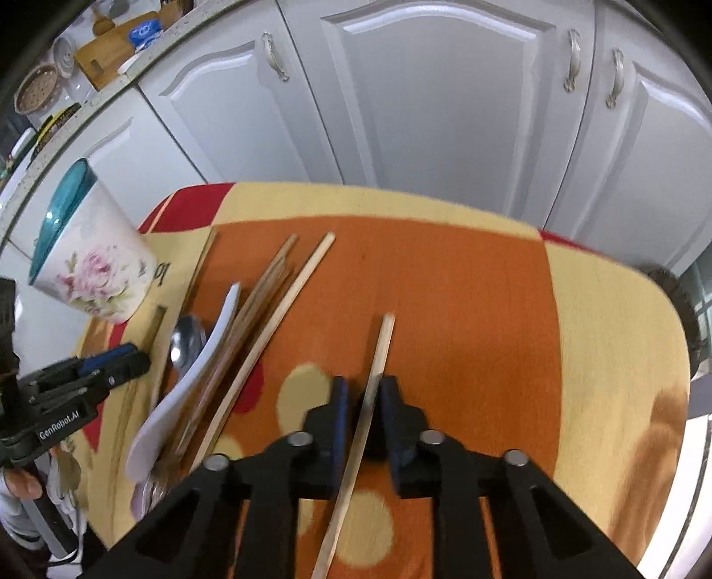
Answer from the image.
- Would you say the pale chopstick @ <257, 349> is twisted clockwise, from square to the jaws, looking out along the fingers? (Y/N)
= Y
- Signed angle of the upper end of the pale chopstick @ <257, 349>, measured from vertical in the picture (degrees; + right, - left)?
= 30
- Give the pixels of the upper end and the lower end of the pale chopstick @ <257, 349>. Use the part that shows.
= <332, 233> and <194, 471>
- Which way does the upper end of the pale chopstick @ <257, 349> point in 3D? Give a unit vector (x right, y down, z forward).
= [0.48, -0.81, 0.34]
